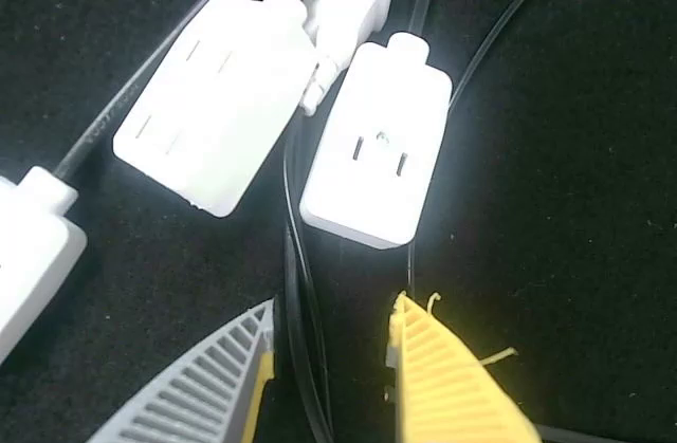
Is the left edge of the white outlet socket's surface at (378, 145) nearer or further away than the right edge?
Nearer
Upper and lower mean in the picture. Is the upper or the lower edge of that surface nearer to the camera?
Lower
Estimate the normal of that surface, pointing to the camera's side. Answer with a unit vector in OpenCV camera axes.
[0.17, -0.16, -0.97]
